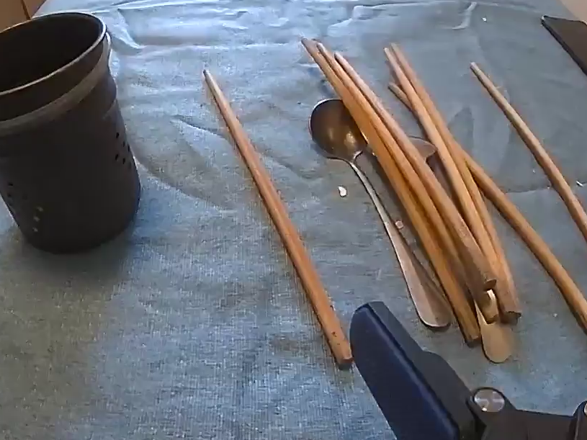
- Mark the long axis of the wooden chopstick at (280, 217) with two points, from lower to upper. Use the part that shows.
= (348, 366) and (204, 70)
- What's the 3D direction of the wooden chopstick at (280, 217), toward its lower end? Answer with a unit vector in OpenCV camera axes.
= (0.38, 0.72, -0.58)
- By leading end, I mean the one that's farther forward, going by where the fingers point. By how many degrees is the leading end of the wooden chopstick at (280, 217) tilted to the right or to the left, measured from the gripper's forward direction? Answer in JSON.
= {"direction": "left", "degrees": 12}
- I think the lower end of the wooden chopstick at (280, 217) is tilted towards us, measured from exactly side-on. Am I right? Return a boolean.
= true
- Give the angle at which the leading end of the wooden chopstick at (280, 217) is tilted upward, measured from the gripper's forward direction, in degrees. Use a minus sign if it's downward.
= 27
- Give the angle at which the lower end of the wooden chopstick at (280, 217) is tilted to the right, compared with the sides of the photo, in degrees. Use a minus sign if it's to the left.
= 26
